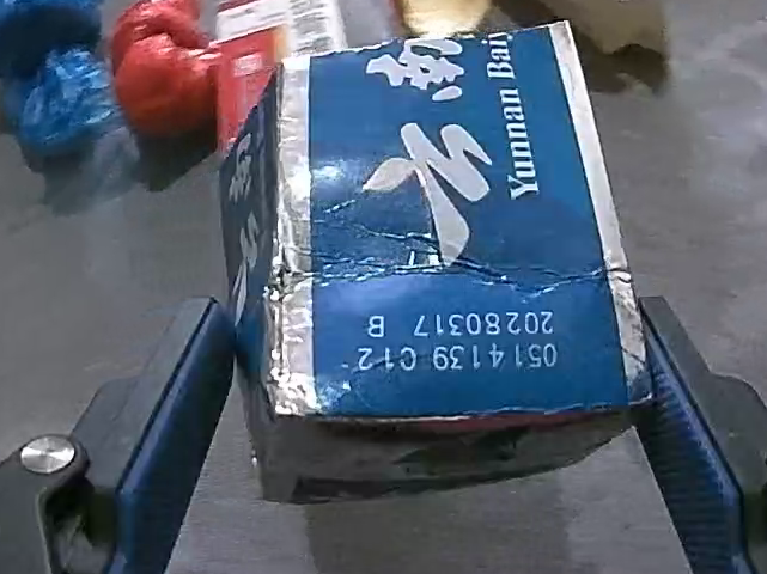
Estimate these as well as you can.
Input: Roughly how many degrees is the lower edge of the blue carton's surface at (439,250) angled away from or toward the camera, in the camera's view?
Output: 28° toward the camera
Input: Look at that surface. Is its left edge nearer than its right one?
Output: Yes
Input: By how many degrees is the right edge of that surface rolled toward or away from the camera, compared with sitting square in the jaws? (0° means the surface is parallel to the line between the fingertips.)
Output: 6° away from the camera
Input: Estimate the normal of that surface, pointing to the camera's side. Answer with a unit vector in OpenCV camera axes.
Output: (0.08, -0.41, -0.91)
